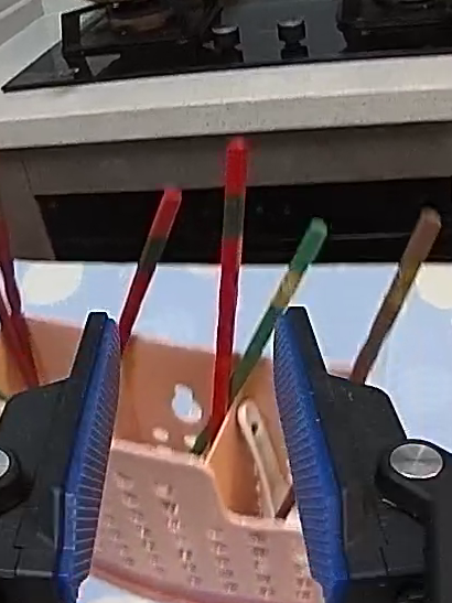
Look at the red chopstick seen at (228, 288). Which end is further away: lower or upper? the lower end
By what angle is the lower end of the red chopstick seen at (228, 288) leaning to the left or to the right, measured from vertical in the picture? 4 deg to the left
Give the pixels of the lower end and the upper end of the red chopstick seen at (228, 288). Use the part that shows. (216, 439) and (238, 137)
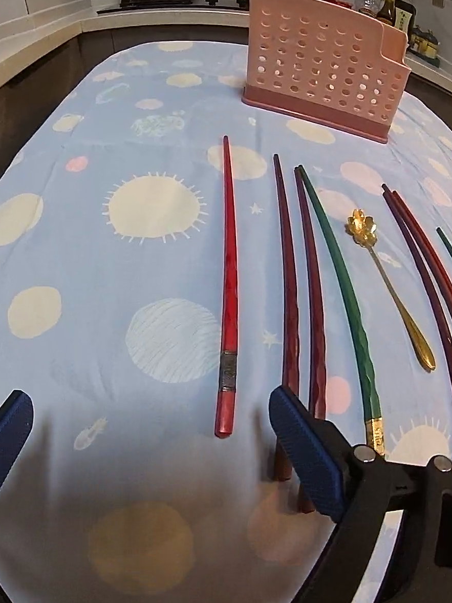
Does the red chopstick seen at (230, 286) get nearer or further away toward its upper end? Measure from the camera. further away
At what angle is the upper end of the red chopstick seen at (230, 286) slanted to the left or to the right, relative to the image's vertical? 0 deg
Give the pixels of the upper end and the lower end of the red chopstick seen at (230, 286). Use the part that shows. (225, 136) and (222, 437)
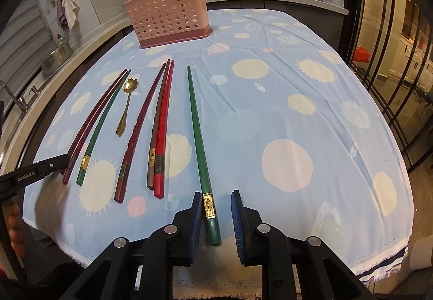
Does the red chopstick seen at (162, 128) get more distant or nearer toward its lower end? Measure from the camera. nearer
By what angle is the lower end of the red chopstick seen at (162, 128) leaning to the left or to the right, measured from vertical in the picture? 6 deg to the left
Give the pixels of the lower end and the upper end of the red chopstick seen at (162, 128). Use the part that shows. (158, 198) and (173, 59)
